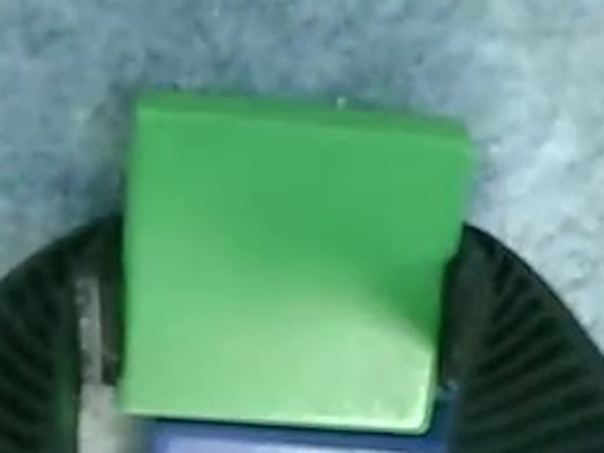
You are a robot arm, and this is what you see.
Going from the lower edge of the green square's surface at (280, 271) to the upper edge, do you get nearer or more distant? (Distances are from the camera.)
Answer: nearer
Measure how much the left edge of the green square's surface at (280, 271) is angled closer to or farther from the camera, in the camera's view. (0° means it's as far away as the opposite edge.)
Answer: closer by 1°
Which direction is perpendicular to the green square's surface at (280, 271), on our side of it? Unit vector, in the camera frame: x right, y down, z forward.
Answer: x=0.04, y=0.37, z=-0.93
